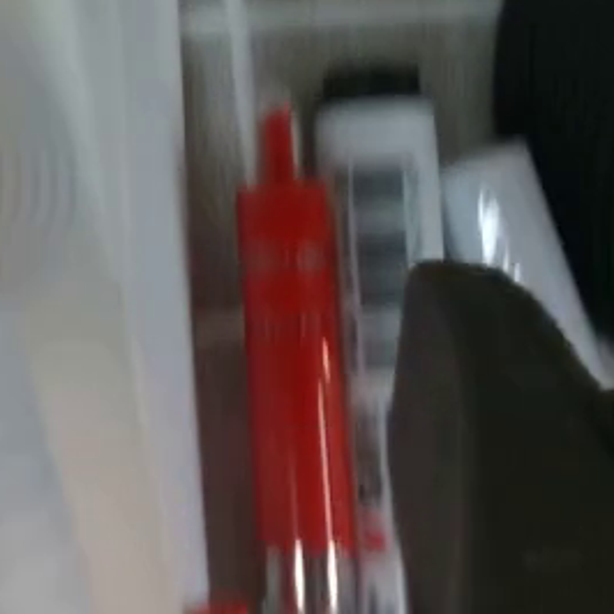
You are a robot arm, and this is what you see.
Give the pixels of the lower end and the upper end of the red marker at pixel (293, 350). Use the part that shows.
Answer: (314, 613) and (275, 107)
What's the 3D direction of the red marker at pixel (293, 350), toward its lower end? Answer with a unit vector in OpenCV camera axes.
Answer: [0.06, 1.00, -0.05]
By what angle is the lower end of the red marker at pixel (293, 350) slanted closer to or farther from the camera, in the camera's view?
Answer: 1 degree closer to the camera.
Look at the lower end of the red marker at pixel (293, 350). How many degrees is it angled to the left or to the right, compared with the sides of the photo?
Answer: 4 degrees to the right.
